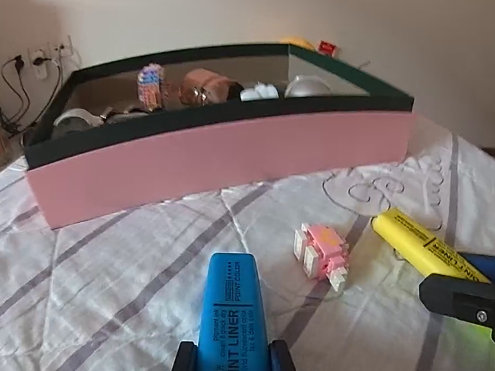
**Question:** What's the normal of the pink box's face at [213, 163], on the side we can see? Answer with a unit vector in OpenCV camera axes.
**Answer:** x=0.32, y=0.50, z=-0.81

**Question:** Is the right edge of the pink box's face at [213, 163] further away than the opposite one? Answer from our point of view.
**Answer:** Yes.

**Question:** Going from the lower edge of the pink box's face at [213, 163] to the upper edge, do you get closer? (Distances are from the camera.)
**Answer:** Yes.

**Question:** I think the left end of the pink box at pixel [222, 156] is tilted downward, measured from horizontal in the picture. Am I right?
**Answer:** Yes.

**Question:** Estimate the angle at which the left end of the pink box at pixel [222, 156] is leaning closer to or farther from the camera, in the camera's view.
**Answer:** Closer by 17°.

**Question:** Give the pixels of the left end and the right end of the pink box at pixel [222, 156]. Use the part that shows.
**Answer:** [33, 204] and [416, 135]

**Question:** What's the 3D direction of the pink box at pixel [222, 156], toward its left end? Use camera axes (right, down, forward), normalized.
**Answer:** x=-0.95, y=0.19, z=-0.26

